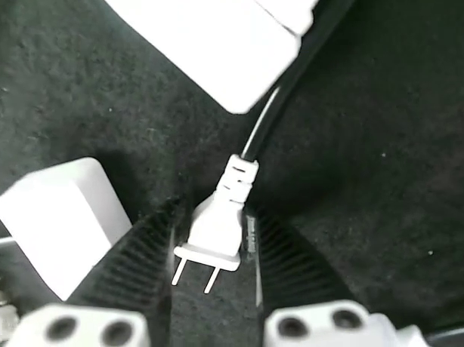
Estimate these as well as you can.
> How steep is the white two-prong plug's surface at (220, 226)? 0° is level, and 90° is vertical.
9 degrees
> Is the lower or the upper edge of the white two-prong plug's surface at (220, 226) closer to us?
upper
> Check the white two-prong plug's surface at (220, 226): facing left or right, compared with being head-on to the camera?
left
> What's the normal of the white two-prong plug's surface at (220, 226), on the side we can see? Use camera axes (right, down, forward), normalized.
x=-0.10, y=0.34, z=-0.94
